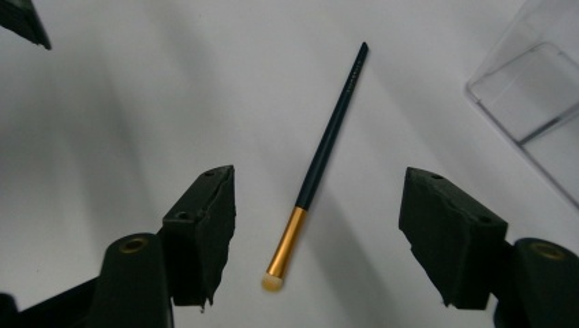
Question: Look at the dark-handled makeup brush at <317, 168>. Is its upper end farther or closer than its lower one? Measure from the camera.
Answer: farther

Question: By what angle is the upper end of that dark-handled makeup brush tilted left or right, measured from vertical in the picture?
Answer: 22° right

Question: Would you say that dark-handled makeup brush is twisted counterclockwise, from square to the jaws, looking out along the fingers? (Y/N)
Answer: N

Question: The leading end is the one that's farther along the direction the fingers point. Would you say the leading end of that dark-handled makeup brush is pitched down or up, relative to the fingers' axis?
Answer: up

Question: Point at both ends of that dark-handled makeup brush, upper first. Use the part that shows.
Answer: <366, 43> and <268, 291>

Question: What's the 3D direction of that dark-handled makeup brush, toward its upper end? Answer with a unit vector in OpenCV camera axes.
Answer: x=0.38, y=-0.89, z=0.27

